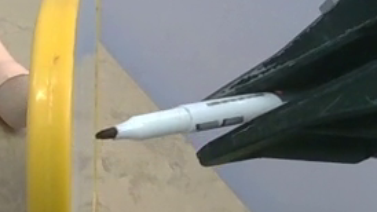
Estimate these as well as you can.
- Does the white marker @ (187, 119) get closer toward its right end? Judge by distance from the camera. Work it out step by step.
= Ends: right (284, 102); left (96, 135)
Axis, left to right (right, down, forward): x=0.72, y=-0.11, z=0.68
Result: no
